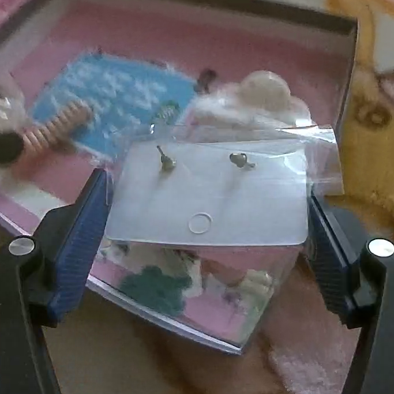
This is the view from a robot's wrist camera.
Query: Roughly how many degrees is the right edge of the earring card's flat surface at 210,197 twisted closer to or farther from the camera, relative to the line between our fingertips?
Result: closer to the camera by 5°
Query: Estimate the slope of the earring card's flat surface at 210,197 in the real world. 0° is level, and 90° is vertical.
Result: 4°
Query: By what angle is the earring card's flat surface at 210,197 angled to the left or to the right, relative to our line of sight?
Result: to the left by 3°
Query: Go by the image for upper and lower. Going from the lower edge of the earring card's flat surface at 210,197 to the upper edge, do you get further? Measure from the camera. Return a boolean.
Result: true
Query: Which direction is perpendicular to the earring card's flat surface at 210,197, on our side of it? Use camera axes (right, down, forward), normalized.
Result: [-0.09, -0.34, -0.94]
